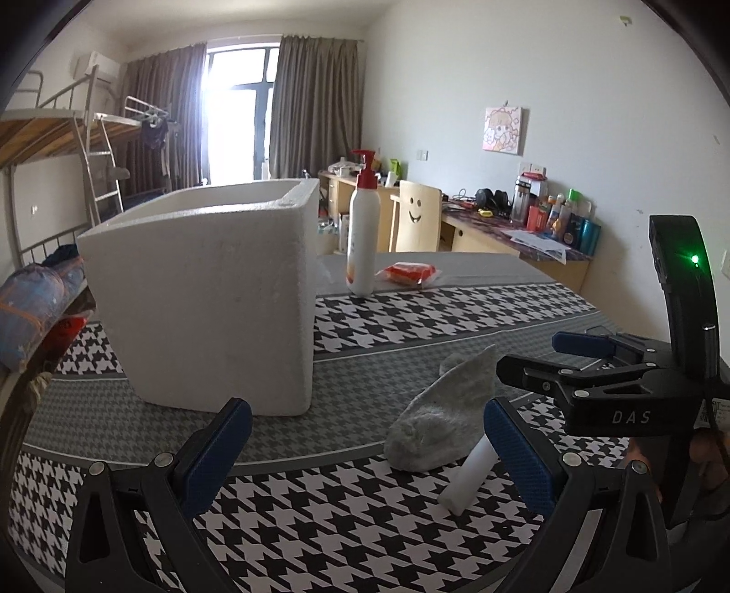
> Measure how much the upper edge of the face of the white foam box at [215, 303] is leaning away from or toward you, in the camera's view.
32 degrees toward
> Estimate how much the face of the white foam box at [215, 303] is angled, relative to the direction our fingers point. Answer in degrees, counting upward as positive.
-18
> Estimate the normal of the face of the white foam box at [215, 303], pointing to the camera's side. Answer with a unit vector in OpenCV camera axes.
[0.11, 0.48, -0.87]
